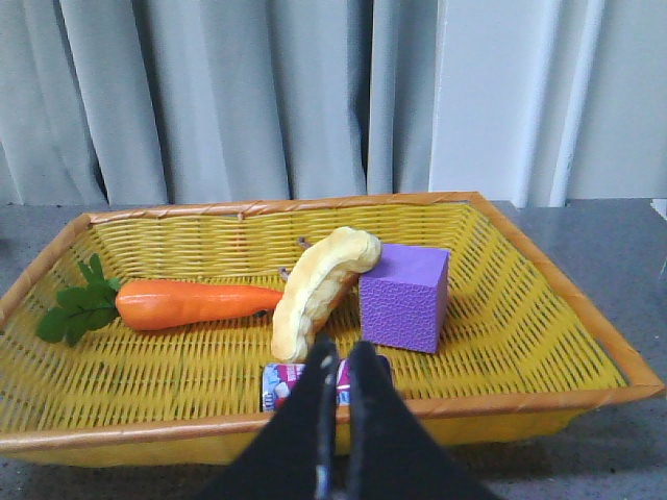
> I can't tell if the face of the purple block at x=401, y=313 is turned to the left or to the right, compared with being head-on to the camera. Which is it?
Left
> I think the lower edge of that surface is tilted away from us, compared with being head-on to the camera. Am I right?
Yes
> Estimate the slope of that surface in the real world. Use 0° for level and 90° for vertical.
88°
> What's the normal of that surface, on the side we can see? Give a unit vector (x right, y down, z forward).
x=-0.34, y=0.39, z=-0.85
